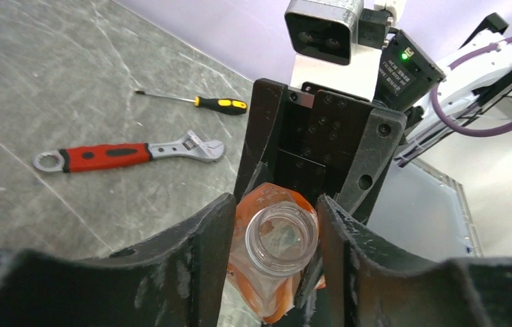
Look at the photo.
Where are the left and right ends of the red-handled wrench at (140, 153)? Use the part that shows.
(33, 166) and (224, 143)
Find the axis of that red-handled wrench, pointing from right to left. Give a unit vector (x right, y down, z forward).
x=-0.80, y=0.15, z=-0.59
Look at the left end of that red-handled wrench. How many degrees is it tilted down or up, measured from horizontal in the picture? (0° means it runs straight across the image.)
down by 7°
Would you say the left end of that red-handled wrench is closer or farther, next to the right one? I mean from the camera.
closer
